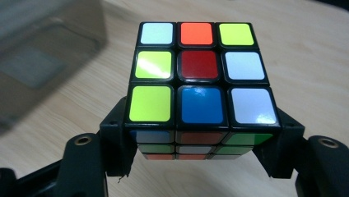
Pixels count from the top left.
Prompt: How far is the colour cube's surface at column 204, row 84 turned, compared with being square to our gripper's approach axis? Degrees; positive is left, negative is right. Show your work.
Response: Normal (right, down, forward): [-0.01, -0.44, -0.90]
Fingers: [-0.01, -0.31, 0.95]
Result: 1

